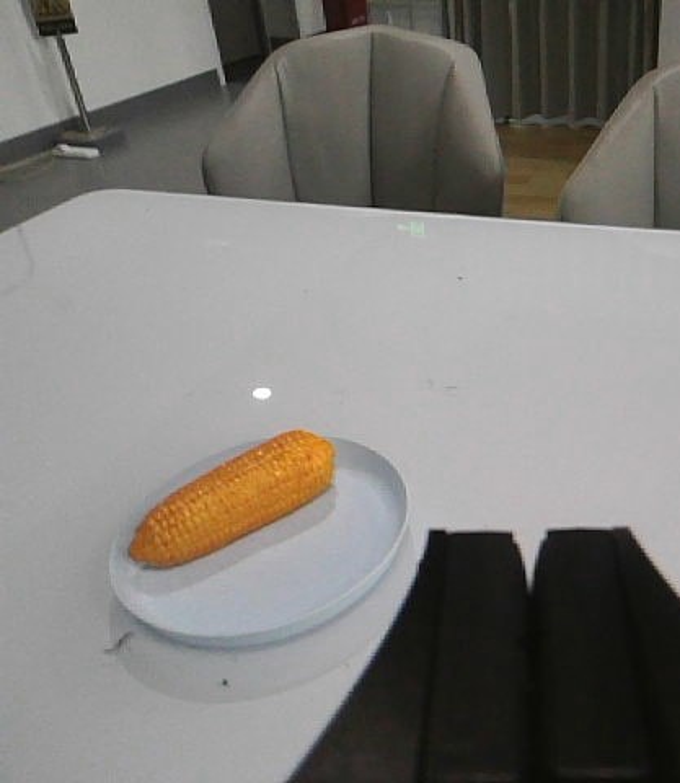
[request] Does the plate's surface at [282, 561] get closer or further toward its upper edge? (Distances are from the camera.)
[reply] Further.
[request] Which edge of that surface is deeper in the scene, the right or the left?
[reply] Left.
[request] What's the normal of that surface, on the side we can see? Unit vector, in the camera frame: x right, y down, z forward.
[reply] [-0.13, -0.84, -0.52]
